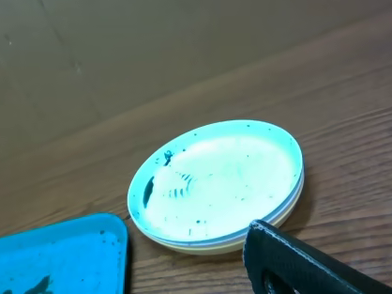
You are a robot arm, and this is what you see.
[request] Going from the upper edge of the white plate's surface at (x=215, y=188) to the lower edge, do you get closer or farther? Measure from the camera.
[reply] Closer
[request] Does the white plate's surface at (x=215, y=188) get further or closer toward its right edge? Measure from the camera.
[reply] Closer
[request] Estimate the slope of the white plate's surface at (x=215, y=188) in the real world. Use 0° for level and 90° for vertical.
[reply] 3 degrees
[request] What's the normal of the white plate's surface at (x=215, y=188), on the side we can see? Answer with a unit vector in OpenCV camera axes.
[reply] [-0.35, -0.76, -0.54]
